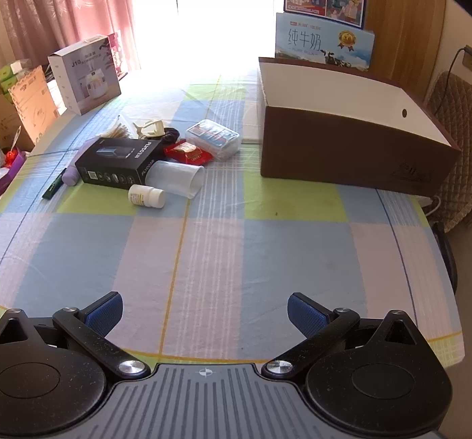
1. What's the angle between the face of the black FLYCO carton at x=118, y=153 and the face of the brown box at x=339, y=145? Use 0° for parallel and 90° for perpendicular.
86°
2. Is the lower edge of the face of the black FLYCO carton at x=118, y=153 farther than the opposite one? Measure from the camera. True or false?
False
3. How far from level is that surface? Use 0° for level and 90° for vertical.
2°
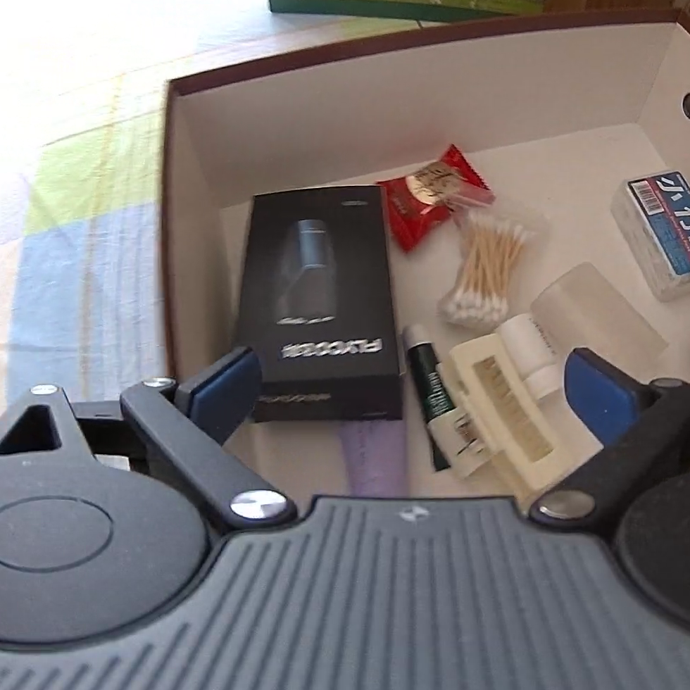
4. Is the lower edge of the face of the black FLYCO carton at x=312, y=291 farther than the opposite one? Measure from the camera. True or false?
False
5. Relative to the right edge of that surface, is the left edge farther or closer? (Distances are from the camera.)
Farther
